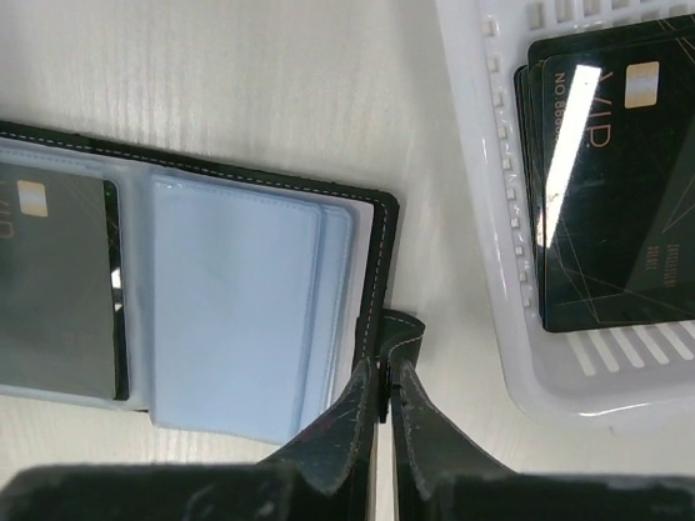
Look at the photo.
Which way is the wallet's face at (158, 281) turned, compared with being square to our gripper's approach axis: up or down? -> up
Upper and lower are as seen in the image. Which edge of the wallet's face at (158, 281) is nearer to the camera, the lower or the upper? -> the upper edge
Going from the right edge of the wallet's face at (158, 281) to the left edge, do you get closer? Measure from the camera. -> no
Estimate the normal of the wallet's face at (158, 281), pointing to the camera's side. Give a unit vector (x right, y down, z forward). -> [-0.16, 0.28, -0.95]
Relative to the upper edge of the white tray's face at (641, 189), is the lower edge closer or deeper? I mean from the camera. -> deeper
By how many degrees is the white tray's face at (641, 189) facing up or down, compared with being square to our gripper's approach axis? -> up by 27°
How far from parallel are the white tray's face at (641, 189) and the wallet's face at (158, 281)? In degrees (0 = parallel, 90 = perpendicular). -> 2°
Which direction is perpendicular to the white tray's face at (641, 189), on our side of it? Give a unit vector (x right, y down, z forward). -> [-0.15, 0.31, -0.94]
